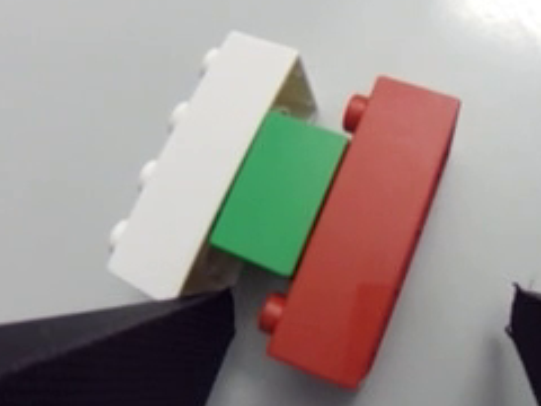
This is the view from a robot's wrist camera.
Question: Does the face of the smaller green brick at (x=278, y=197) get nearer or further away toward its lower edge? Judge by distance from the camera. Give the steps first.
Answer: Normal (right, down, forward): [-0.27, -0.25, -0.93]
Result: nearer

